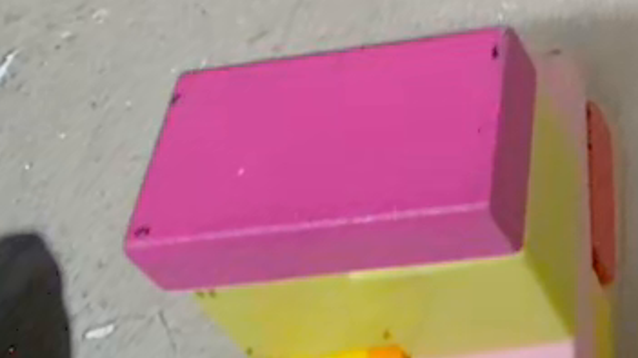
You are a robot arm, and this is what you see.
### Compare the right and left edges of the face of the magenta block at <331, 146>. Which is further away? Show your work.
Normal (right, down, forward): [-0.42, -0.44, -0.79]
Result: Left

